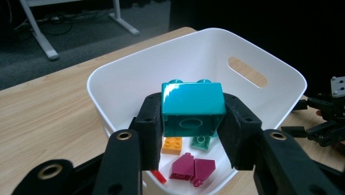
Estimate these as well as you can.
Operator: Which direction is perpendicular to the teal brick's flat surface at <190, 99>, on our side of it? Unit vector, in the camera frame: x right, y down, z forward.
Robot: x=0.01, y=-0.49, z=-0.87
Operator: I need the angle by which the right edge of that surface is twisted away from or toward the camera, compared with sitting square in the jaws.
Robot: Away by 1 degree
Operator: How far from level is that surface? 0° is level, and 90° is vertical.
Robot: 14 degrees
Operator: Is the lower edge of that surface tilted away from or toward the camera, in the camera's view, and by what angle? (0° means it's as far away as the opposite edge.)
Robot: Toward by 29 degrees
